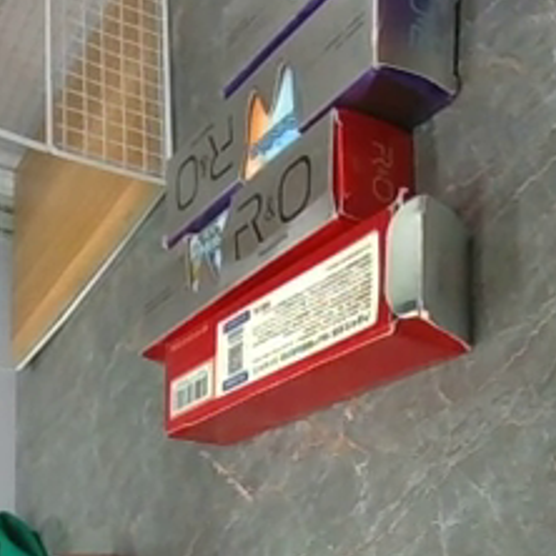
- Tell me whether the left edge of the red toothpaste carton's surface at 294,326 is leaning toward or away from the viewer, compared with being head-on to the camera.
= Away.
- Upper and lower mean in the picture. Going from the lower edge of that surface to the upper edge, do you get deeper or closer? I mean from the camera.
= Deeper.
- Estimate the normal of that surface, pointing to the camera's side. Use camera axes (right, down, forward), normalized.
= [-0.84, -0.22, -0.50]
